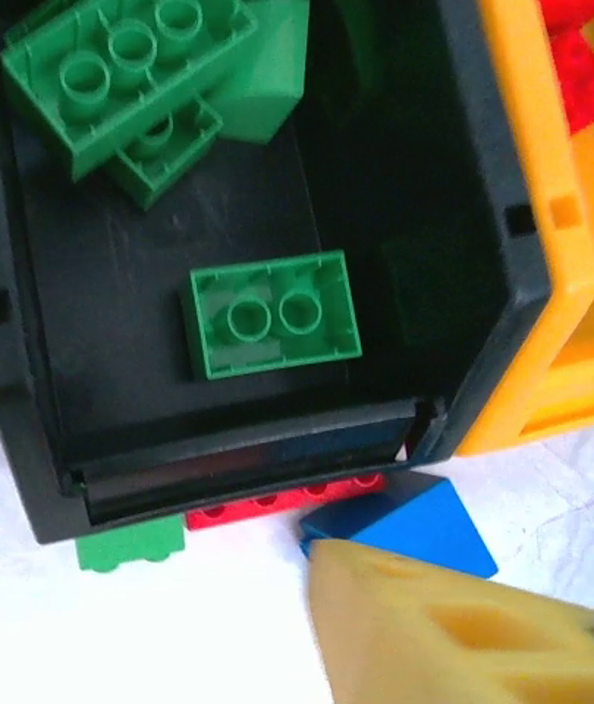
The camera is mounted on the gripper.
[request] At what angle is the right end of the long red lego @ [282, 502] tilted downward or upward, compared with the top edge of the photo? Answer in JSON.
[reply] {"direction": "up", "degrees": 12}
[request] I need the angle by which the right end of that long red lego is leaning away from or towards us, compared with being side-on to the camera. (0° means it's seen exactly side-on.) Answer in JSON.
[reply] {"direction": "away", "degrees": 19}
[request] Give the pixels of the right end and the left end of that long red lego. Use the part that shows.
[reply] [385, 480] and [185, 522]
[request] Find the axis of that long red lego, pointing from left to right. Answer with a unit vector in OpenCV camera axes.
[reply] x=0.90, y=-0.17, z=0.40
